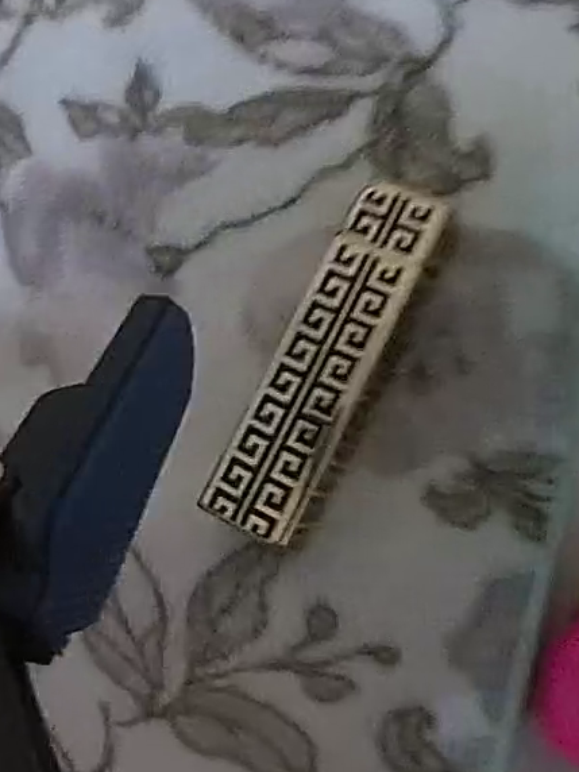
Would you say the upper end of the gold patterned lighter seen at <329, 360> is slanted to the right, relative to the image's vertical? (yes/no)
Yes
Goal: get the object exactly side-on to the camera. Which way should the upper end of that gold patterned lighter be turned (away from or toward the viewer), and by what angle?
Turn it toward the viewer by 4°
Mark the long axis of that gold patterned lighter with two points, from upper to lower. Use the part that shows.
<411, 185> and <245, 533>
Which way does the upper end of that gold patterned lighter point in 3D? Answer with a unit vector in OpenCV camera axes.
(0.43, -0.90, 0.02)
